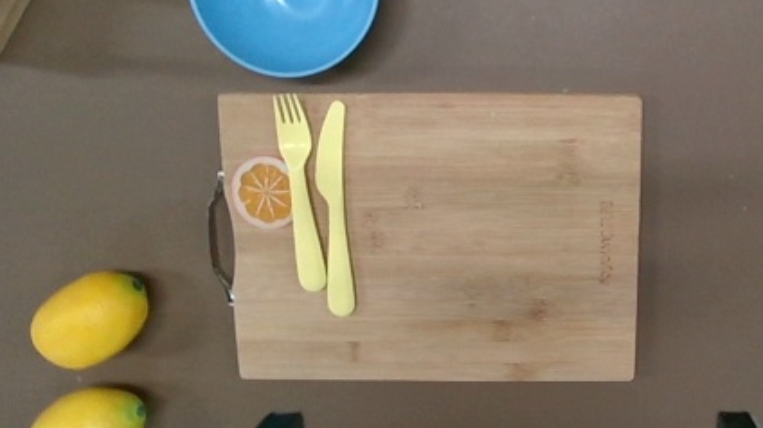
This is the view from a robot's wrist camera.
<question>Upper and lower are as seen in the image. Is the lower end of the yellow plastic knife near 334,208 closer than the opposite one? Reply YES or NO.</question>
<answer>NO</answer>
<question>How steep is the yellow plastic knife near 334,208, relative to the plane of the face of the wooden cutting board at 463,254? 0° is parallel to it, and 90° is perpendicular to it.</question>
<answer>1 degree</answer>
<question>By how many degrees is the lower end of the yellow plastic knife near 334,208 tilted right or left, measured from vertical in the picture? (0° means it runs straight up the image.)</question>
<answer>5 degrees right</answer>
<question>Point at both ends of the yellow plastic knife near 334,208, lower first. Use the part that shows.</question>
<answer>343,315 and 326,101</answer>
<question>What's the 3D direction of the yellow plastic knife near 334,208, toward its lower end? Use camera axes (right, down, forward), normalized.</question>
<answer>(0.07, 0.97, 0.22)</answer>
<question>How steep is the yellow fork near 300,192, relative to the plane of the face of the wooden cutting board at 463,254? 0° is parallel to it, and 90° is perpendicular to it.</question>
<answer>1 degree</answer>
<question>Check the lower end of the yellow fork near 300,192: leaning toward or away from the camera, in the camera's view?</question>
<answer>Away from the camera</answer>
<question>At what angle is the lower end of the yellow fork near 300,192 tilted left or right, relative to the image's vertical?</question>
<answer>8 degrees right</answer>
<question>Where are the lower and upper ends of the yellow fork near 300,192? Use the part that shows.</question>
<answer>313,291 and 287,94</answer>
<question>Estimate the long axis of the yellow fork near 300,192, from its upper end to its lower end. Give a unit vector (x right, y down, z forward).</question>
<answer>(0.11, 0.97, 0.21)</answer>
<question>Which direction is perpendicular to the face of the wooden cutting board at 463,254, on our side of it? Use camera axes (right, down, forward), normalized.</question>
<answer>(-0.23, 0.24, -0.94)</answer>
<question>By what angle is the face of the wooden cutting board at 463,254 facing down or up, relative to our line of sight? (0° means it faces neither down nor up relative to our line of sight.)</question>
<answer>18 degrees down</answer>
